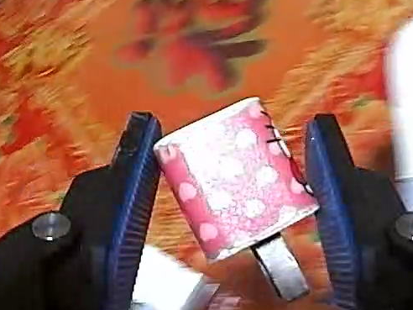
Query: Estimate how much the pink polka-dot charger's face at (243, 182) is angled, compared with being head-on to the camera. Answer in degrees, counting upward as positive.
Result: 7
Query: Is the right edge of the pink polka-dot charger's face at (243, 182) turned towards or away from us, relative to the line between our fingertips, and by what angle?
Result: towards us by 2 degrees
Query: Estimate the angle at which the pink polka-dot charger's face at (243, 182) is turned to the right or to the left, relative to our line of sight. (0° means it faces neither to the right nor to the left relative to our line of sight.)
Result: 0 degrees
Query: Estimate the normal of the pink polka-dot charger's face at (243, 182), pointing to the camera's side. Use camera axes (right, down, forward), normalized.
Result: x=-0.07, y=-0.17, z=-0.98
